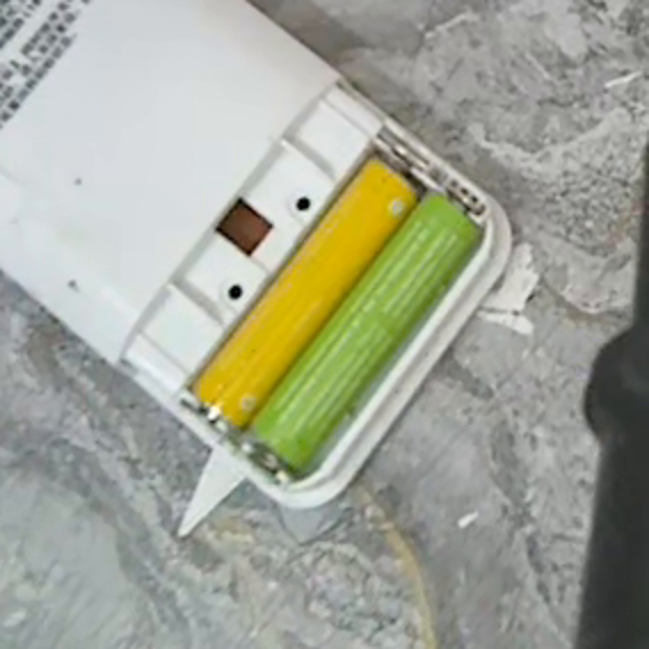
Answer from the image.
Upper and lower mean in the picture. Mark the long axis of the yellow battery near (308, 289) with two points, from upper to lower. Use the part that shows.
(397, 170) and (214, 413)

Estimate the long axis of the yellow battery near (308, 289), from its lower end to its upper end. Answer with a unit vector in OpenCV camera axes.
[0.61, -0.79, 0.03]

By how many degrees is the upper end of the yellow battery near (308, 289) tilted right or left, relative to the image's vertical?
right by 37 degrees

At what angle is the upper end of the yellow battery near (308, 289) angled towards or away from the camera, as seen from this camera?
away from the camera by 2 degrees

